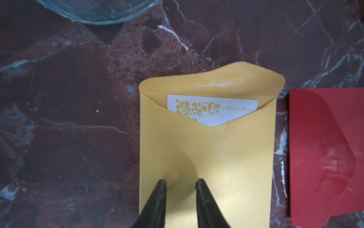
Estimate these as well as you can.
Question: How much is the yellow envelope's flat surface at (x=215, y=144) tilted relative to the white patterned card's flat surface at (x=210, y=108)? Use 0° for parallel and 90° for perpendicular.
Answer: 1 degree

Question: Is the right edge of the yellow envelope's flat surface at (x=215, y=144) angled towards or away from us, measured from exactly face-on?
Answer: Away

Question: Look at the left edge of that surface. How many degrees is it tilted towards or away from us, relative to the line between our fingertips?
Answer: 7 degrees towards

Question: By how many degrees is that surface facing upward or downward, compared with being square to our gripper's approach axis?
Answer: 23 degrees up

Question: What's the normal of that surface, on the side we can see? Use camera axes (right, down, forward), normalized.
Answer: [0.12, 0.06, -0.99]

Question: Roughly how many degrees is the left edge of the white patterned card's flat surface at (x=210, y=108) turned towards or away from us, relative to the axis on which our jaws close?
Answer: 6 degrees towards

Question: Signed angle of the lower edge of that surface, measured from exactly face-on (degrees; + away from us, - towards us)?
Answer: 1

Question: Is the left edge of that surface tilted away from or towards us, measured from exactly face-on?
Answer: Towards

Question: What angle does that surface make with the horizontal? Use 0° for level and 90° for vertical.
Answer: 2 degrees

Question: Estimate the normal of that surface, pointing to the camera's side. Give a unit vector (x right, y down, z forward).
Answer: [0.11, 0.06, -0.99]

